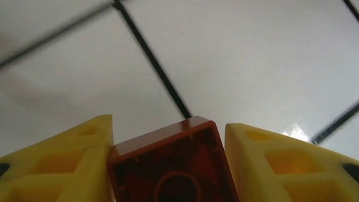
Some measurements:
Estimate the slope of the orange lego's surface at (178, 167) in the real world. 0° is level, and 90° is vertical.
2°
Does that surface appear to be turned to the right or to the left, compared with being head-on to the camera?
right
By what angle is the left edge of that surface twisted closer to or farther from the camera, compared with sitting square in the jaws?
8° closer
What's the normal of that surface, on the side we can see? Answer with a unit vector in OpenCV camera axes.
x=0.17, y=0.05, z=-0.98
